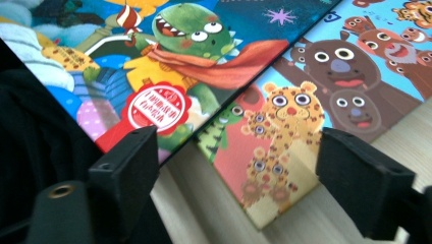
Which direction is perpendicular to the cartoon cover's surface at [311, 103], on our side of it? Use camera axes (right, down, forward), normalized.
x=-0.04, y=-0.53, z=-0.85
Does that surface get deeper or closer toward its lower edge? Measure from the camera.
Closer.
